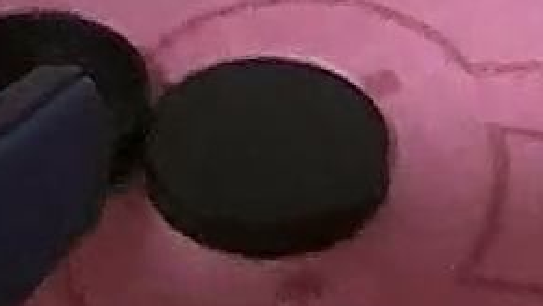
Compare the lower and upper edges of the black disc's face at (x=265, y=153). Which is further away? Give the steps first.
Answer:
Normal (right, down, forward): x=0.01, y=-0.72, z=-0.69
Result: The upper edge.
